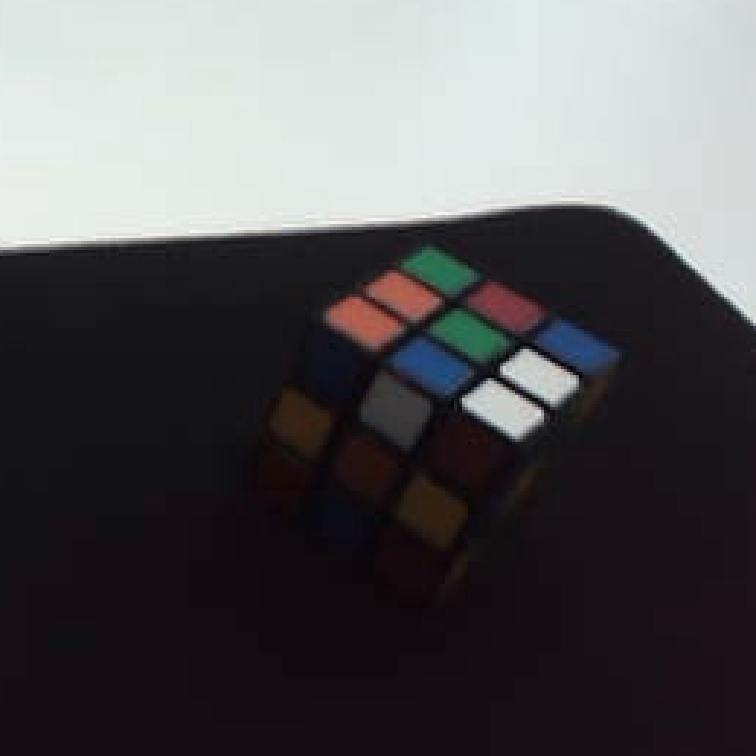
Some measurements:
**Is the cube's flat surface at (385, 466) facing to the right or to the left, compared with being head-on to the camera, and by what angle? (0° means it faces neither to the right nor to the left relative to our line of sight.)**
32° left

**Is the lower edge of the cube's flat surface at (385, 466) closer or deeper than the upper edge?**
deeper

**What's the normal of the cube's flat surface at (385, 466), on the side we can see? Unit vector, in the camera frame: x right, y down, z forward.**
(-0.48, 0.38, -0.79)

